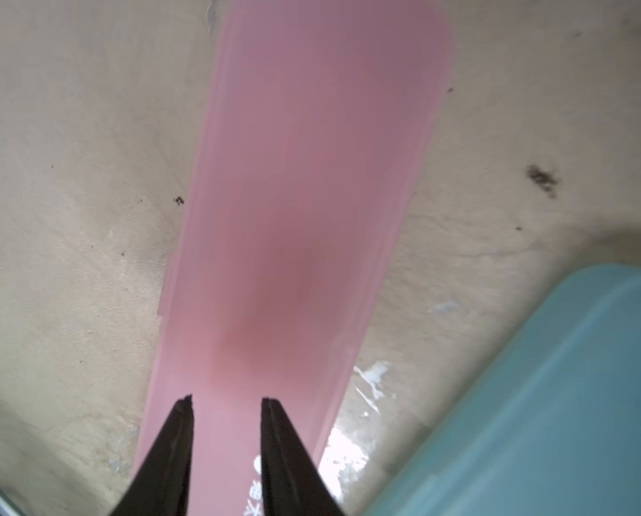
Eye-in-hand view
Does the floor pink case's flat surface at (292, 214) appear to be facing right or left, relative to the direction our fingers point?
Left
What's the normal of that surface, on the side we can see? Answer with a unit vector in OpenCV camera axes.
[0.12, 0.16, -0.98]
